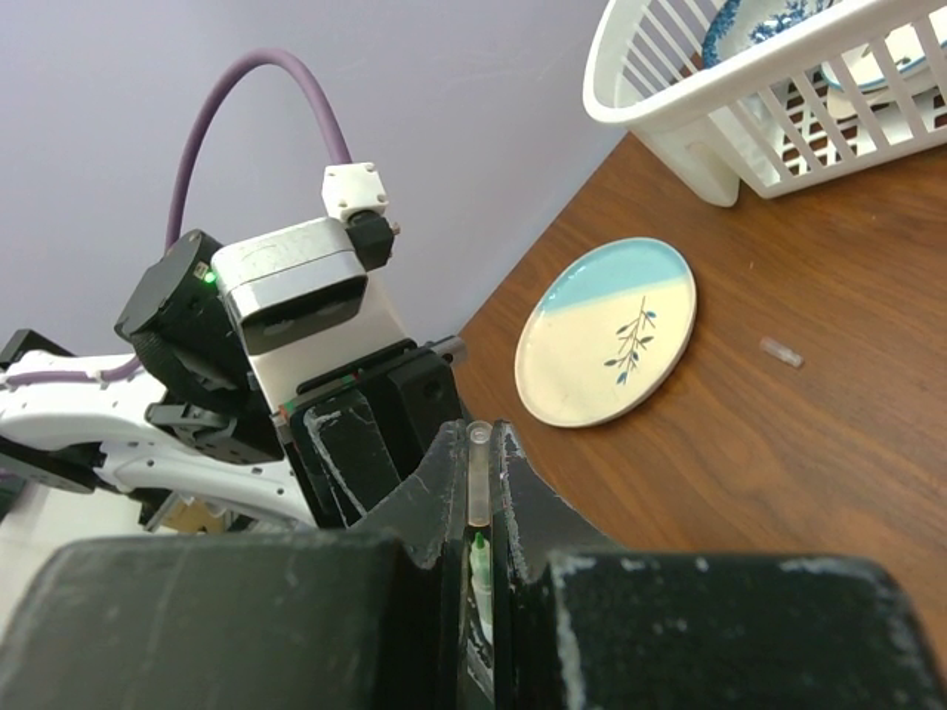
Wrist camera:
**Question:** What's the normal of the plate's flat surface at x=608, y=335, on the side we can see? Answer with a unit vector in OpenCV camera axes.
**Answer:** [-0.71, -0.45, -0.55]

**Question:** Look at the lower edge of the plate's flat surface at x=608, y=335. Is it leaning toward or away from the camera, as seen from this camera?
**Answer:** toward the camera

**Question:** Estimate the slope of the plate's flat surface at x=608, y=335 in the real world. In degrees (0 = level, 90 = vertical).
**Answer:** 1°

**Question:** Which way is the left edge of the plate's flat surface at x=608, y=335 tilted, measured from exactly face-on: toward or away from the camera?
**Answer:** away from the camera

